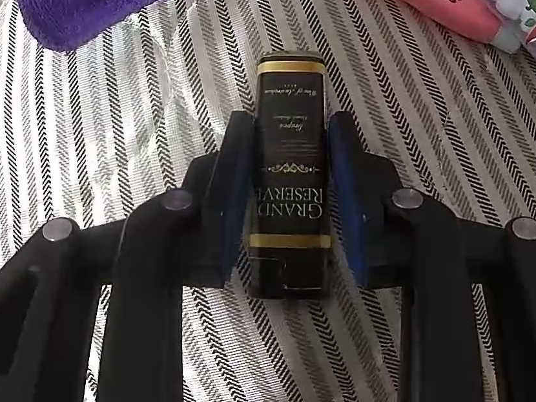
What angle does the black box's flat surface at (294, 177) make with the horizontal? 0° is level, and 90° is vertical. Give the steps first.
Normal (right, down, forward): [-0.03, -0.11, -0.99]
Up: [-0.05, -0.08, -1.00]
Result: 2 degrees
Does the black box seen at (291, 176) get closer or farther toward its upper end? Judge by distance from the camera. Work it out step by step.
Ends: upper (292, 52); lower (290, 299)
Axis, lower to upper (right, down, forward): [0.03, -1.00, 0.09]
Result: farther
